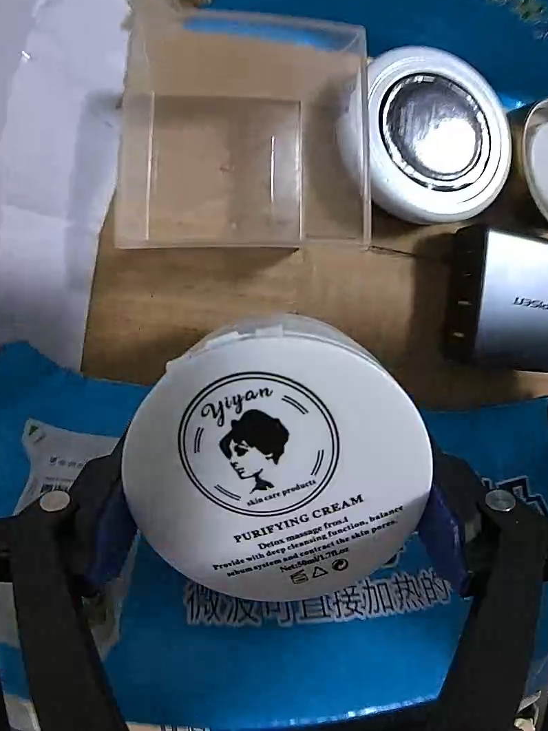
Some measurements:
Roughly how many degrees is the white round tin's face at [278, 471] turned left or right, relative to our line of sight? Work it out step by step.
Normal (right, down, forward): (0.04, 0.19, -0.98)
Result: Right by 3 degrees

